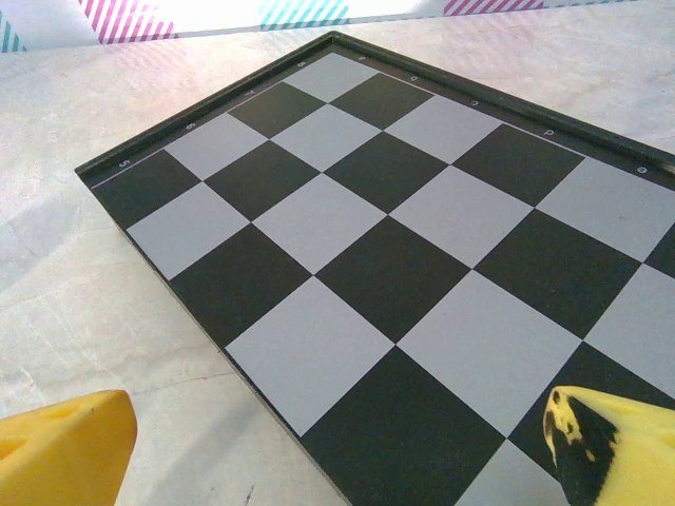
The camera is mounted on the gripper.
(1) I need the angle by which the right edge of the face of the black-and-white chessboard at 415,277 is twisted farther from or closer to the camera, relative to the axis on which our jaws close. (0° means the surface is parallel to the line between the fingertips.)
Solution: Closer by 6 degrees
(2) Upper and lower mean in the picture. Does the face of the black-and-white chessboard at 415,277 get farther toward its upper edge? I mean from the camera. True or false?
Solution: True
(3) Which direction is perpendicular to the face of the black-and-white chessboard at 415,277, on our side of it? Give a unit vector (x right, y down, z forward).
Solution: x=-0.11, y=-0.62, z=-0.78
